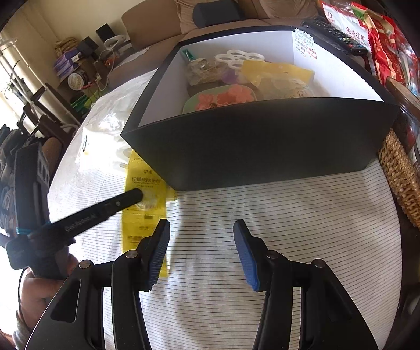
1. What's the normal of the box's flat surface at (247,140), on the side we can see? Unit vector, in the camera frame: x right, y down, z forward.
x=-0.03, y=0.86, z=-0.51
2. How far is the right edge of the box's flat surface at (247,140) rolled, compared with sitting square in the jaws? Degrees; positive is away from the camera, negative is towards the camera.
-3
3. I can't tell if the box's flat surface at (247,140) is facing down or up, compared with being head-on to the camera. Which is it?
Down.
